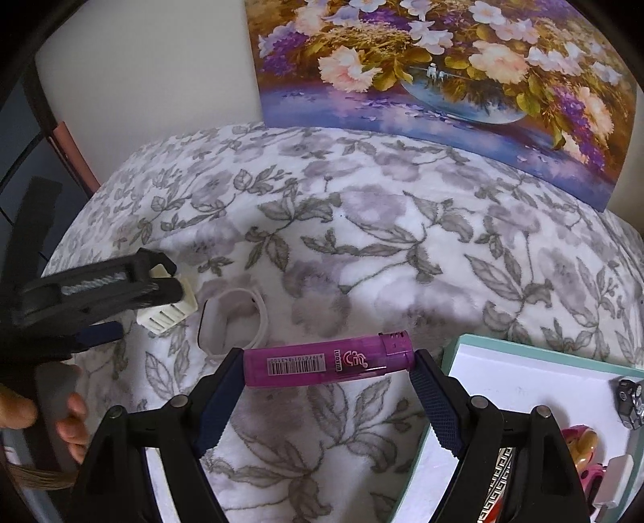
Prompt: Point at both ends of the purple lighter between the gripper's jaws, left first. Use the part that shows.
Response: (243, 371) and (413, 348)

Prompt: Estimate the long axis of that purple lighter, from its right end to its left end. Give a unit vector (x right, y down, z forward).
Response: [-0.99, 0.14, 0.00]

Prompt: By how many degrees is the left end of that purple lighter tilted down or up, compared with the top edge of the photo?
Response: 8 deg down.

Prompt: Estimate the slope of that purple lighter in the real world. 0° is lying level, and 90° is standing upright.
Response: 4 deg.

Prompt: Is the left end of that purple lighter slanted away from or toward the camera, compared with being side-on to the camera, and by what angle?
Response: 2 deg away.

